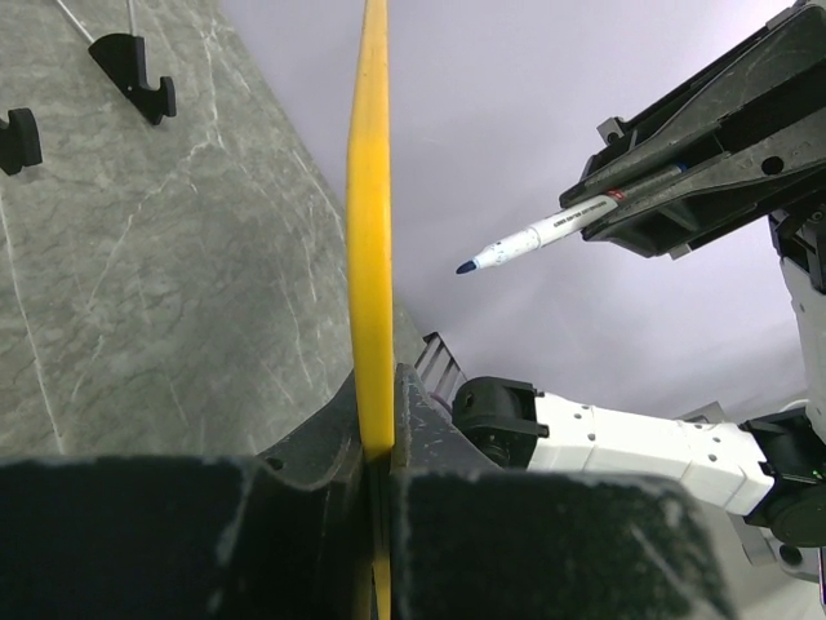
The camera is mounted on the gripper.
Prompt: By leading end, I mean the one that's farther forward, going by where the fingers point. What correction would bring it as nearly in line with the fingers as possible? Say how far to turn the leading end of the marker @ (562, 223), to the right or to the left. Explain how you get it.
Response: Ends: right (684, 166); left (457, 274)
Axis, left to right (right, down, forward): (0.85, -0.41, 0.34)
Fingers: (0.01, -0.77, 0.64)
Result: Turn it left by 57°.

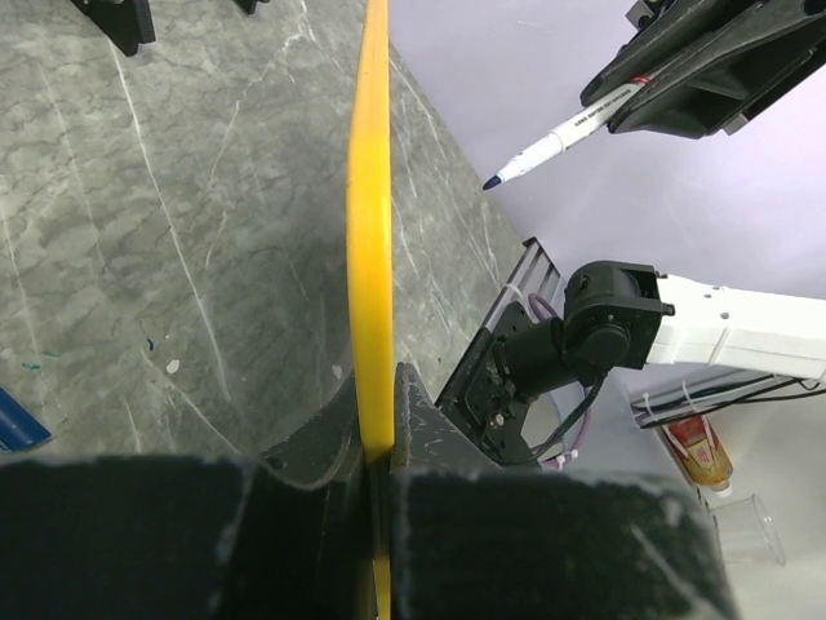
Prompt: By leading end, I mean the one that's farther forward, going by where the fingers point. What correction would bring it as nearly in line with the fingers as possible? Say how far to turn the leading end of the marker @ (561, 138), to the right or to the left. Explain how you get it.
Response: Ends: right (649, 78); left (484, 190)
Axis, left to right (right, down, forward): (0.81, -0.57, 0.15)
Fingers: (0.01, -0.77, 0.64)
Result: Turn it left by 56°.

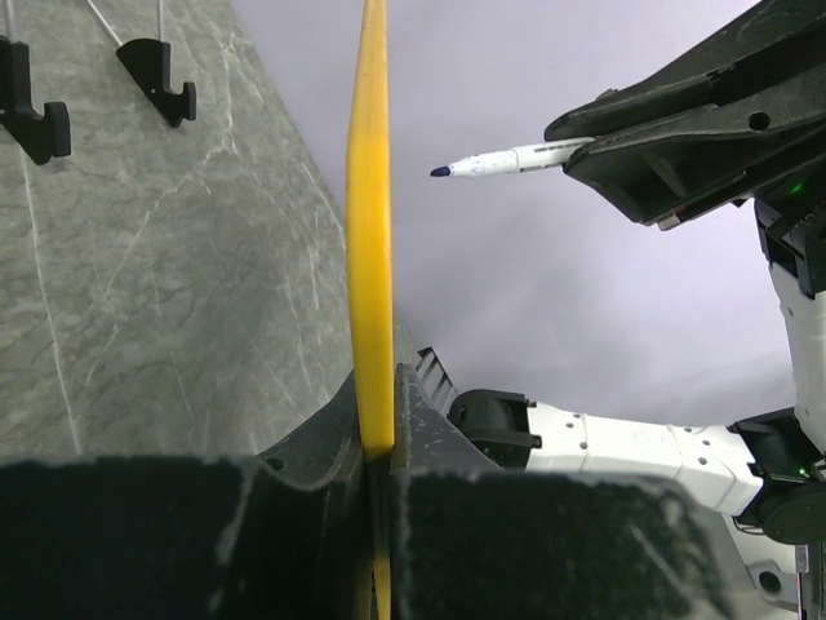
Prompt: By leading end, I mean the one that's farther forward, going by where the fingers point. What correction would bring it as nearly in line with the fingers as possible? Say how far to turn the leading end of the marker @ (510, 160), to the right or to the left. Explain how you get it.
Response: Ends: right (594, 145); left (430, 175)
Axis, left to right (right, down, forward): (0.89, -0.26, 0.37)
Fingers: (0.01, -0.77, 0.64)
Result: Turn it left by 63°.

